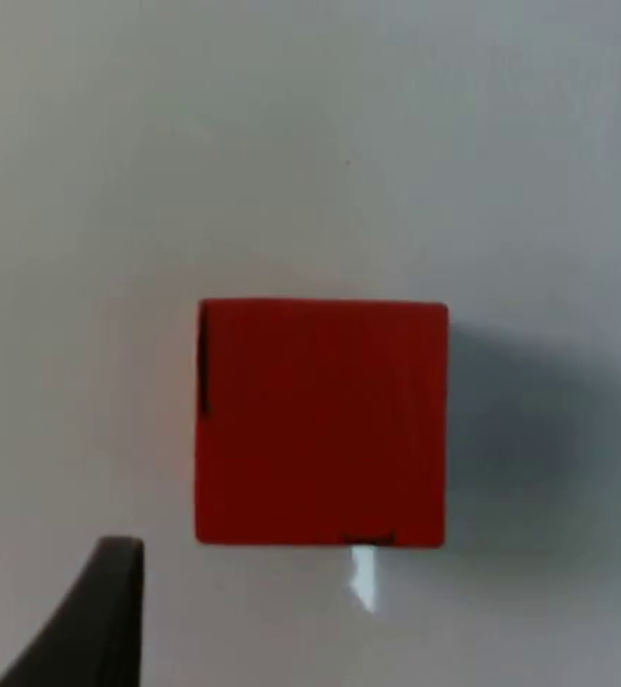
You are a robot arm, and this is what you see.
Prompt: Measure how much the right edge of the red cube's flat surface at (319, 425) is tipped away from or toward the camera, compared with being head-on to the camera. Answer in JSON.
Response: {"direction": "away", "degrees": 6}

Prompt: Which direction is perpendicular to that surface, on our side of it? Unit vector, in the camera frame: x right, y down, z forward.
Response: (0.09, -0.05, -0.99)

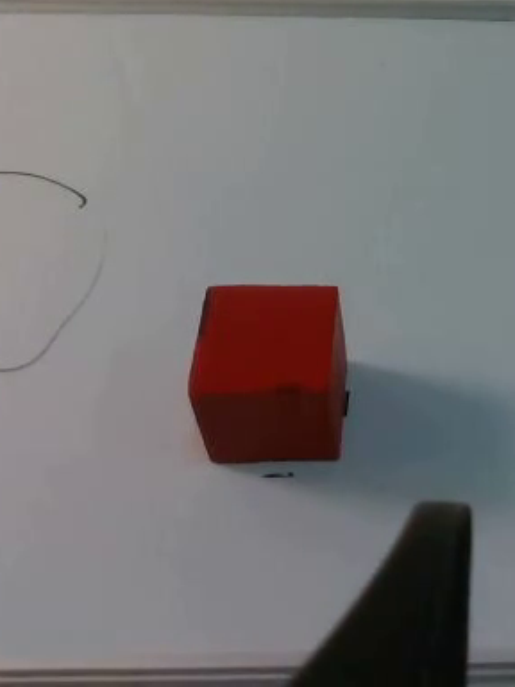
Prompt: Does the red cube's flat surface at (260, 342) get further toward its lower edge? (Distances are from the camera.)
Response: no

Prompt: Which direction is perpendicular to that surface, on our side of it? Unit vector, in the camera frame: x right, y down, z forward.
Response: (-0.13, -0.60, -0.79)

